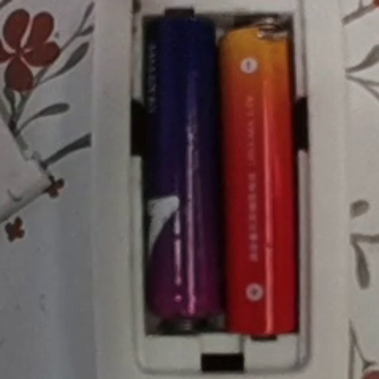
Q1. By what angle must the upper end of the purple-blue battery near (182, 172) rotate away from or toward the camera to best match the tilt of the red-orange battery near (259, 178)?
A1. Turn it 1° toward the camera.

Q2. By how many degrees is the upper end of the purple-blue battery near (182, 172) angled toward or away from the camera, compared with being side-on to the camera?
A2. 8° away from the camera.

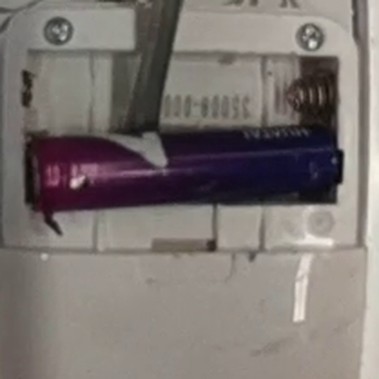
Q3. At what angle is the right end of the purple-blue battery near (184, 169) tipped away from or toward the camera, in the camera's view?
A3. 8° away from the camera.

